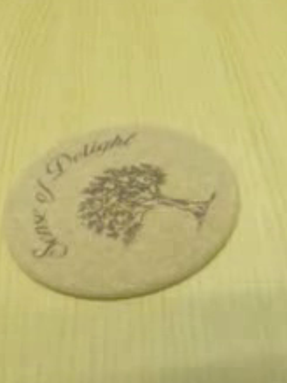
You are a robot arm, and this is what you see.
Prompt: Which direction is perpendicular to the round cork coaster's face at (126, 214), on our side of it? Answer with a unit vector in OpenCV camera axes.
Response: (-0.12, -0.70, -0.71)

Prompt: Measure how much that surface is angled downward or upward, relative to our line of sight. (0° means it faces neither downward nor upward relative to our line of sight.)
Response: 42° up.

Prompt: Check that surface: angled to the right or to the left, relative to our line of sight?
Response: Left.

